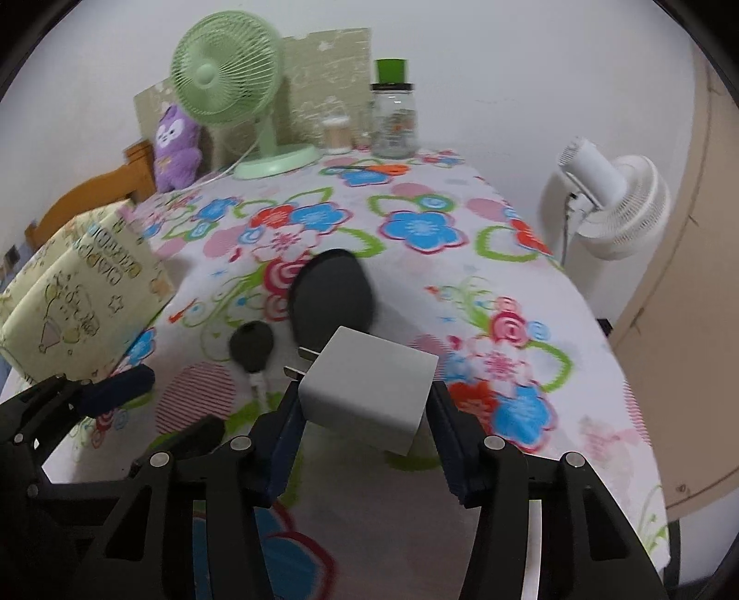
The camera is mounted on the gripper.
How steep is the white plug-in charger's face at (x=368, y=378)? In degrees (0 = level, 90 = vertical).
7 degrees
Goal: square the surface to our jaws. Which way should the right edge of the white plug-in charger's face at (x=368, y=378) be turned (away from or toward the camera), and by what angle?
turn it 2 degrees toward the camera
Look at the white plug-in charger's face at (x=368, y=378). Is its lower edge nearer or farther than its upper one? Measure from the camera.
nearer
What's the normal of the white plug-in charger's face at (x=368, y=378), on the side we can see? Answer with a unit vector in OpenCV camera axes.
[0.05, -0.78, -0.62]
